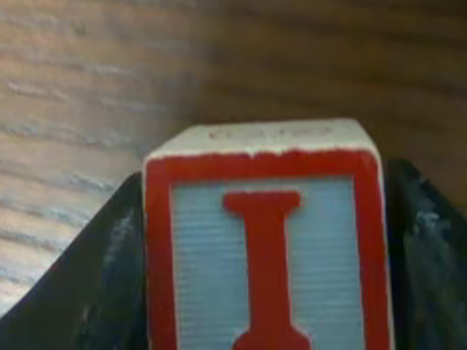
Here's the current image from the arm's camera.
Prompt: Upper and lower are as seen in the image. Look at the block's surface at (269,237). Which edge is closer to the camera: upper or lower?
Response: the upper edge

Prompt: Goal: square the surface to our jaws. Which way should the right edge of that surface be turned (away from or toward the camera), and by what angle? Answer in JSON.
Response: {"turn": "none", "degrees": 0}

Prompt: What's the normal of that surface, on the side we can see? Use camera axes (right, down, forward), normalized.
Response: [-0.04, 0.14, -0.99]

